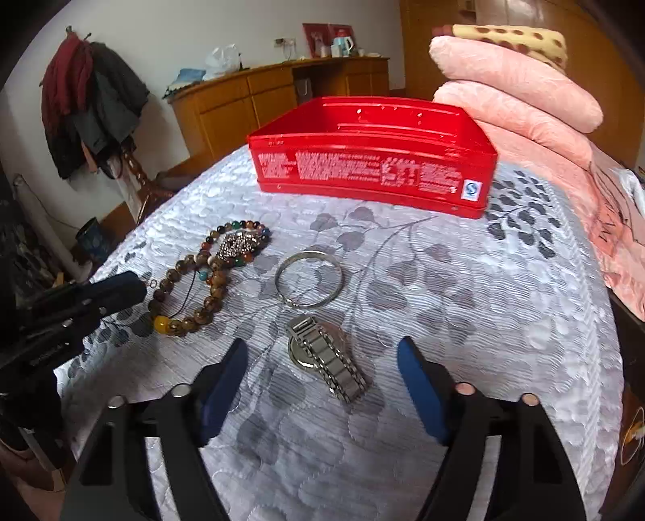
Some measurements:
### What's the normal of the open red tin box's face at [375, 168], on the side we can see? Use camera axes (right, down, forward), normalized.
(-0.33, 0.70, -0.64)

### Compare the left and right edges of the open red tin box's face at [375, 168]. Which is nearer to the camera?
right

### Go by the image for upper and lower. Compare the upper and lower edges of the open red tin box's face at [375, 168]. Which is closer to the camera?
upper

